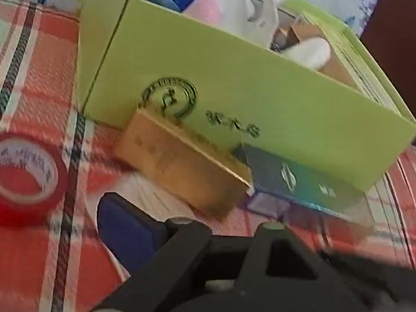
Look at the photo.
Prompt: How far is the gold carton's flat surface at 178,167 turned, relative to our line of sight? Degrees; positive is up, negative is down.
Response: -16

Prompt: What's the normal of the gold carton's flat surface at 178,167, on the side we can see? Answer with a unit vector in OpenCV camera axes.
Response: x=0.00, y=0.25, z=-0.97

